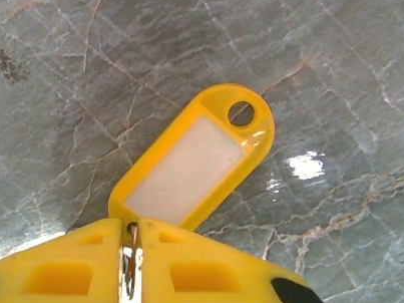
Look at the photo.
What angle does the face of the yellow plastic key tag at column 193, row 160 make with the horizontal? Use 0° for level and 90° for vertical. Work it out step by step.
Normal (right, down, forward): (0.11, 0.31, -0.94)
Up: (0.10, 0.34, -0.93)
Result: 2 deg

